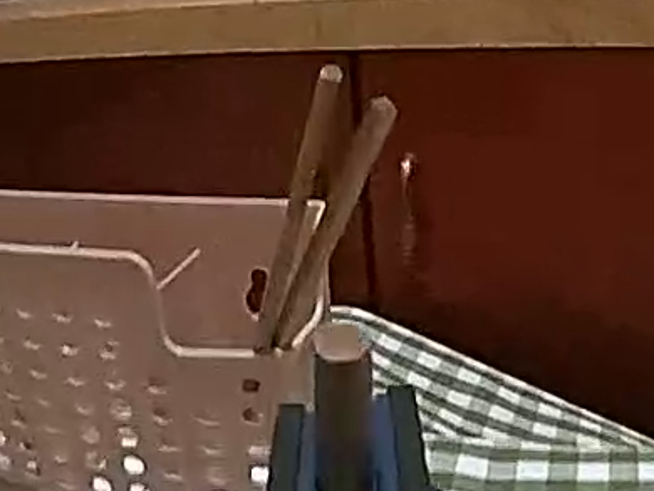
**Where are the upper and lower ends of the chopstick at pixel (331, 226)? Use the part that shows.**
(388, 98) and (273, 353)

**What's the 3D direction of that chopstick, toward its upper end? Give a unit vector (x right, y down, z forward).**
[0.28, -0.62, -0.73]

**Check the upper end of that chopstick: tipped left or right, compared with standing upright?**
Right.

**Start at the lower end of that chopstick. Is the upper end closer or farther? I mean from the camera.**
Closer.

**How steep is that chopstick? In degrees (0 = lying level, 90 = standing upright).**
55°.

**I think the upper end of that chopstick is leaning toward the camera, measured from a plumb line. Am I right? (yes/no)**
Yes.

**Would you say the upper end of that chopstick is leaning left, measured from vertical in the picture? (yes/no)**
No.

